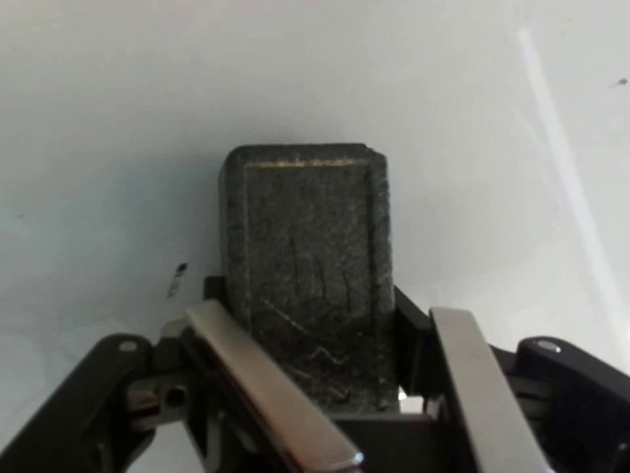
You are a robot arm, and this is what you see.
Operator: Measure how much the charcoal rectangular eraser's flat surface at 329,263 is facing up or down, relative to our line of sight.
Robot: 2° up
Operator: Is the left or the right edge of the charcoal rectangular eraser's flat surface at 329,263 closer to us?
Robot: the left edge
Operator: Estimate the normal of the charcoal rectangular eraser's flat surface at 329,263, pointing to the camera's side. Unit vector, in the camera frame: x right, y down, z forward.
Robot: [0.25, -0.08, -0.96]
